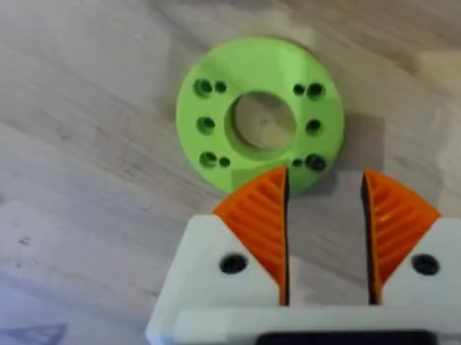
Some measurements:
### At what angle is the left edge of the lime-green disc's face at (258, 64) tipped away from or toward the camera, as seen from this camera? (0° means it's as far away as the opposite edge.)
7 degrees away from the camera

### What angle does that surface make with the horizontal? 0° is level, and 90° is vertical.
1 degree

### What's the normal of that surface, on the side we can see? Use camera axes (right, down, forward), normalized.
x=-0.18, y=0.38, z=-0.91

